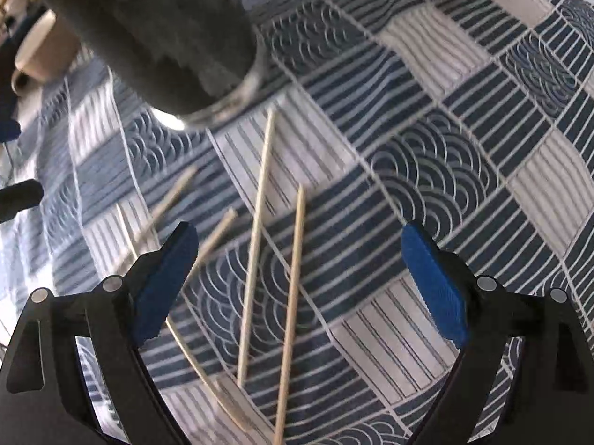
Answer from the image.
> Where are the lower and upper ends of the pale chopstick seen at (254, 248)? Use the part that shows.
(240, 388) and (273, 106)
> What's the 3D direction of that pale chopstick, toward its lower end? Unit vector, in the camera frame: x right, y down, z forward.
x=-0.10, y=0.99, z=-0.10
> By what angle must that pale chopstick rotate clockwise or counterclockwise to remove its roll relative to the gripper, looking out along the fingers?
turn it 7° counterclockwise
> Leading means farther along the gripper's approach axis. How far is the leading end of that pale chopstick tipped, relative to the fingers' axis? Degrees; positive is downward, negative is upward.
-55
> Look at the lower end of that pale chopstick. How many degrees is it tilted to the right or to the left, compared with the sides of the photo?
7° to the left
